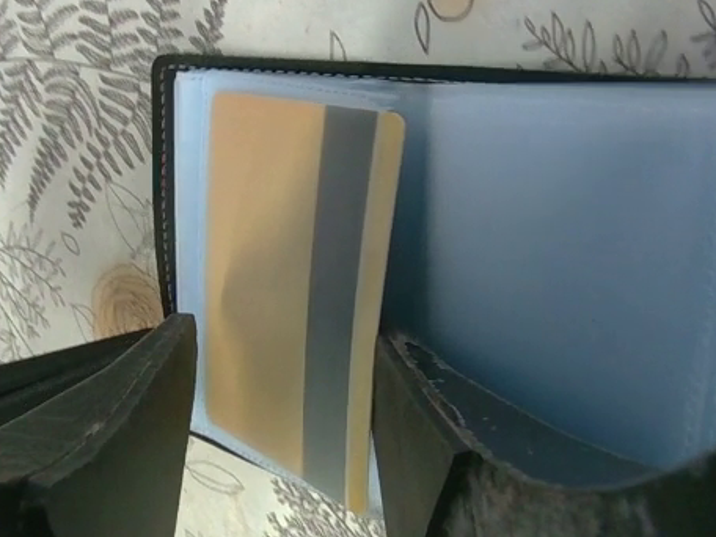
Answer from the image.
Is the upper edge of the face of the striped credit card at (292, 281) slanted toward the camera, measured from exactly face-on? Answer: Yes
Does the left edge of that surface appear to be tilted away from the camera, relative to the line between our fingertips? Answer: Yes
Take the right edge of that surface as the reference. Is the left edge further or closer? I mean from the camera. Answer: Further
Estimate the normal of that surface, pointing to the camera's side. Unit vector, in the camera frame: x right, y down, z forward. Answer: (-0.57, 0.23, -0.79)
